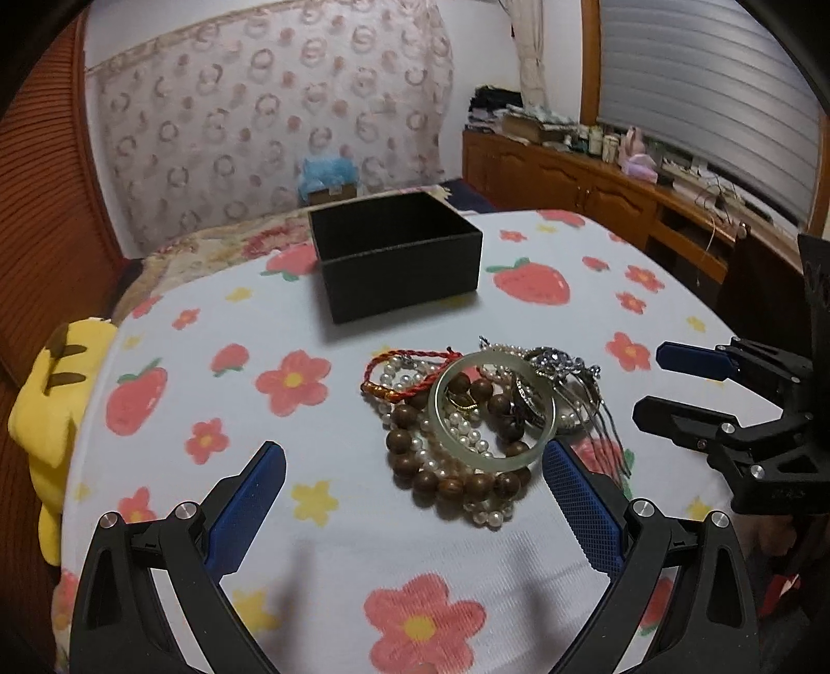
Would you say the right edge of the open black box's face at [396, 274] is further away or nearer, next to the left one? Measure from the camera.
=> Further away
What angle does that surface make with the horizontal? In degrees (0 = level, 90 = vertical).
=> 89 deg
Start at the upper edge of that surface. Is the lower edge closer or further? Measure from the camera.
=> Further
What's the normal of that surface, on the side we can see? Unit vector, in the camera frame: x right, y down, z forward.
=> x=0.36, y=0.64, z=-0.68
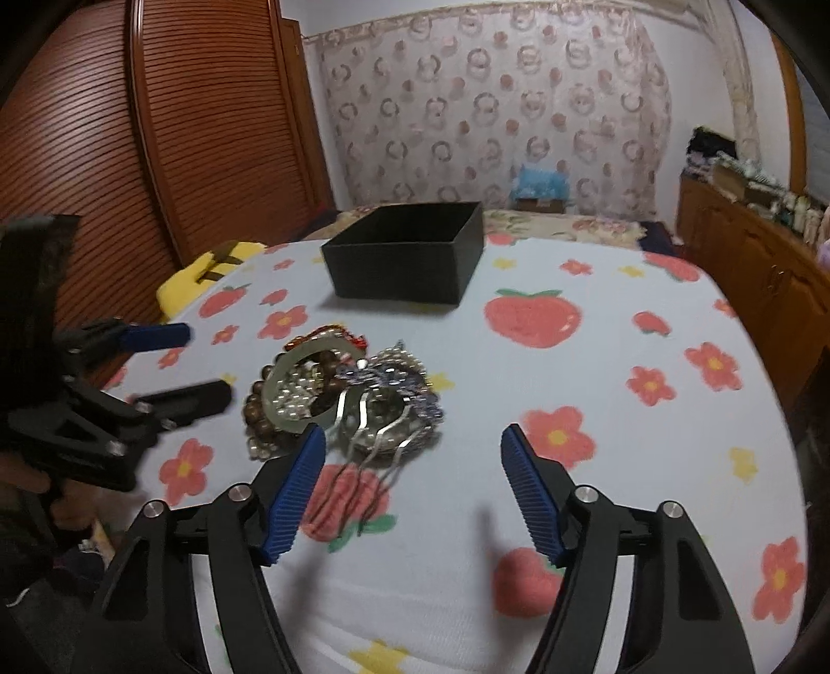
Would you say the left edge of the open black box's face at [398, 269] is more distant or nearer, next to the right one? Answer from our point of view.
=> More distant
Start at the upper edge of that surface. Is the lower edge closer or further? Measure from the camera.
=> Further
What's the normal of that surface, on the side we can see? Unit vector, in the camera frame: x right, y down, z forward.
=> x=-0.34, y=0.63, z=-0.70
